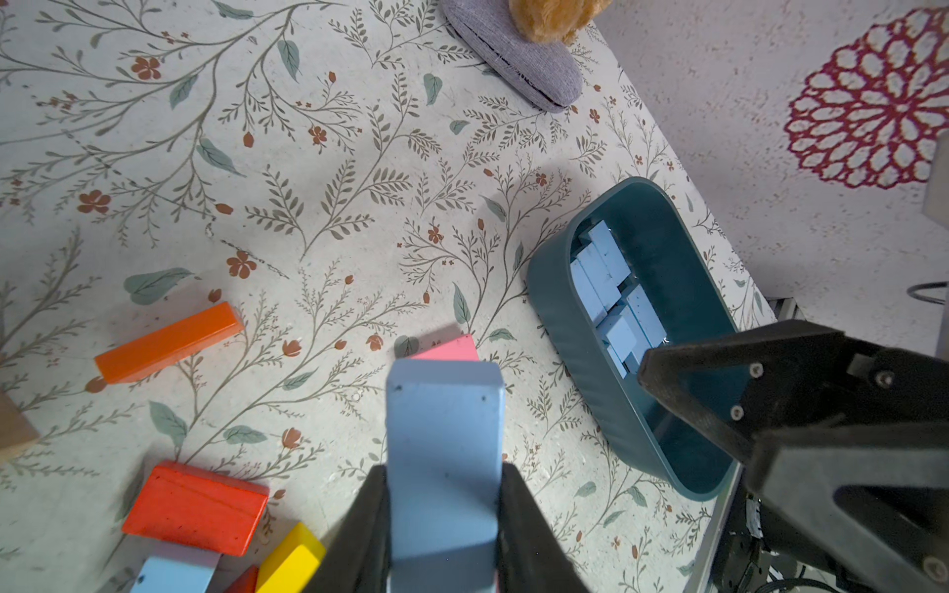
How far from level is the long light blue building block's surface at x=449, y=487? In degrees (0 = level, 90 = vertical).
29°
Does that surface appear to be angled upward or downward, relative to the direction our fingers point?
upward
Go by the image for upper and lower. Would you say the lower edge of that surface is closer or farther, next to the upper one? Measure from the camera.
farther
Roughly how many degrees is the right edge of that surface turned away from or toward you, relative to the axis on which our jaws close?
3° away from me
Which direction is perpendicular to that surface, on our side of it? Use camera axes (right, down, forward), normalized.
x=0.12, y=0.15, z=-0.98
